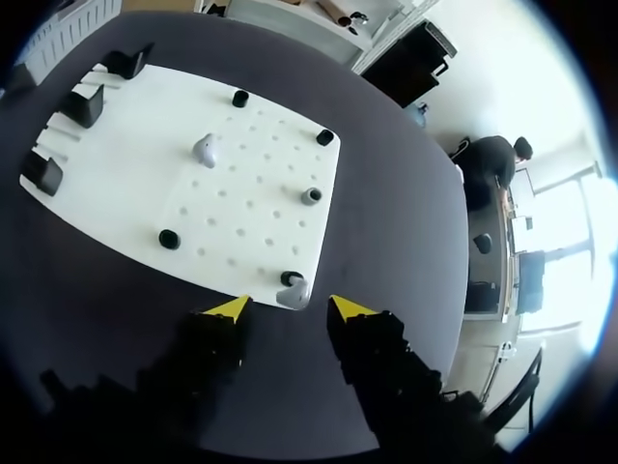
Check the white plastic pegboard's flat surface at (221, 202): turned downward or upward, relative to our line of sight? up
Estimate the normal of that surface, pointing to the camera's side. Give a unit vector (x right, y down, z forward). x=0.48, y=-0.16, z=-0.86
